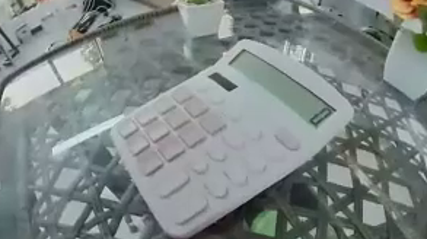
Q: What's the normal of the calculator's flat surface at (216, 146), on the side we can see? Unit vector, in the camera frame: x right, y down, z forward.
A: (-0.16, -0.70, -0.69)
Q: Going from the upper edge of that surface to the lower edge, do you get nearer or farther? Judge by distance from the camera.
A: nearer
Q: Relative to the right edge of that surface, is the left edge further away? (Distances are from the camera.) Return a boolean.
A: true
